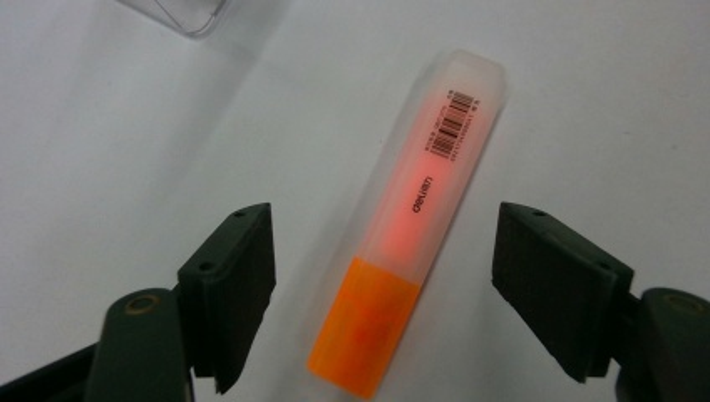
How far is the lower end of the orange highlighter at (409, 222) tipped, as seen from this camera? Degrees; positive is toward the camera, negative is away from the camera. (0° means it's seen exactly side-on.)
7

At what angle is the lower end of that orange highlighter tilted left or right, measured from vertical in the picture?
left by 23 degrees

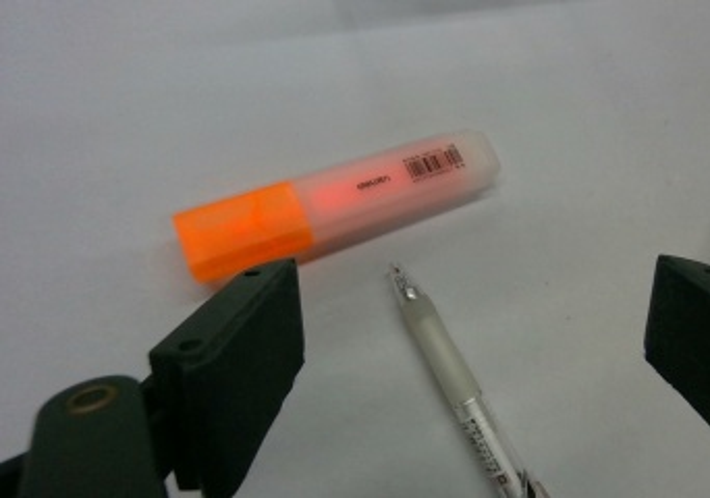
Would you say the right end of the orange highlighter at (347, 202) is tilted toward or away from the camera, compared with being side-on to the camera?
away from the camera

